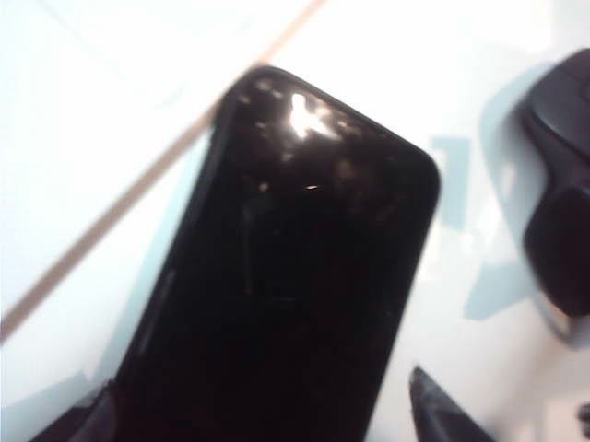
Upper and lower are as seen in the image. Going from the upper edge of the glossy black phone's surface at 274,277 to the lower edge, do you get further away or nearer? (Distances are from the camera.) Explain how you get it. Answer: Normal (right, down, forward): x=0.39, y=0.09, z=-0.92
Result: further away
